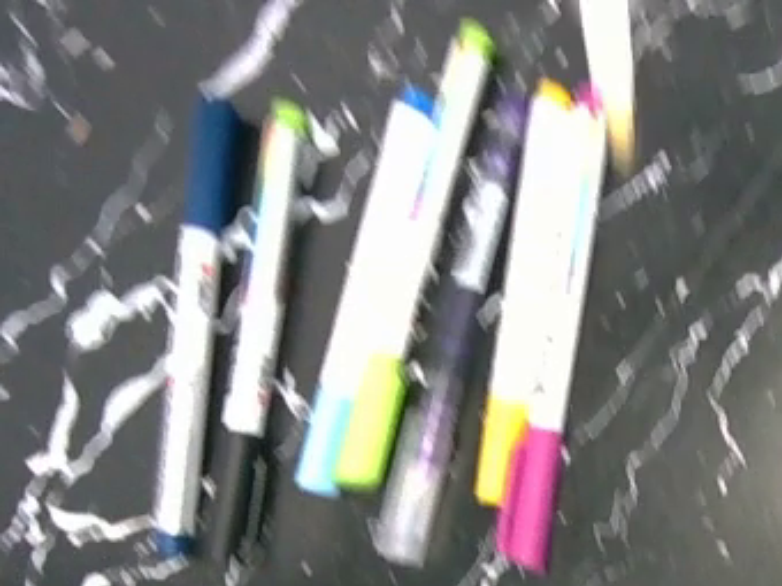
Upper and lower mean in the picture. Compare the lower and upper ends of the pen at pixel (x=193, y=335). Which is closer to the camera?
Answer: Lower
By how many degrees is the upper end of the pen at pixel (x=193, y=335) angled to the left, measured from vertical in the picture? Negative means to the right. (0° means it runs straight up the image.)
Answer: -5
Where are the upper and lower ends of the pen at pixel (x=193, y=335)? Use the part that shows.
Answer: (x=215, y=98) and (x=172, y=557)
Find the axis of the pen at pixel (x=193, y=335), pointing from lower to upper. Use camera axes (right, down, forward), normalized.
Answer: x=0.13, y=-0.96, z=0.23
